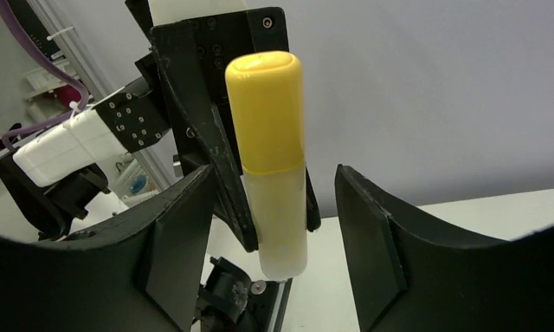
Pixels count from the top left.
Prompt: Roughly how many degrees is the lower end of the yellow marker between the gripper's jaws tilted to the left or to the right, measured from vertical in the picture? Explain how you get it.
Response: Ends: lower column 289, row 279; upper column 258, row 53
Result: right by 8 deg

